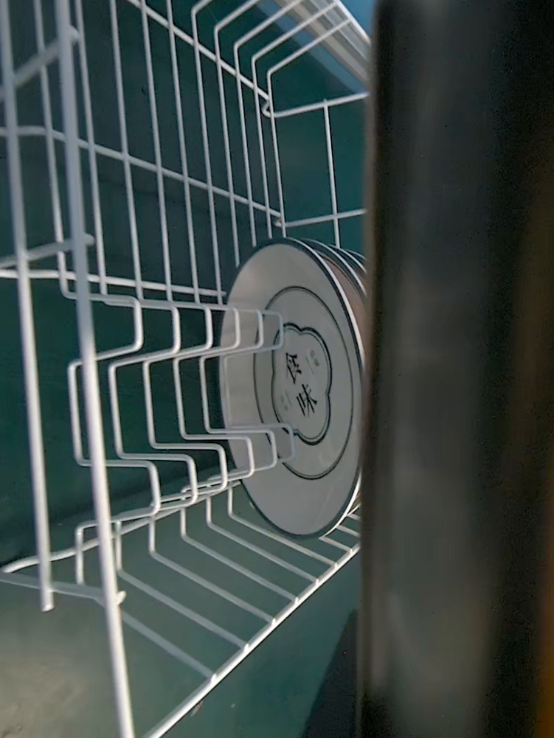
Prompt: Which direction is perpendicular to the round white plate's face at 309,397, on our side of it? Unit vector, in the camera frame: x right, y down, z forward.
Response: [-0.87, 0.06, -0.50]

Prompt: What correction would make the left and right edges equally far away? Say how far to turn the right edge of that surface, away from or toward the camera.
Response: turn it away from the camera by 57 degrees

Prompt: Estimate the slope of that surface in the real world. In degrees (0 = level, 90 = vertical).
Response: 68 degrees

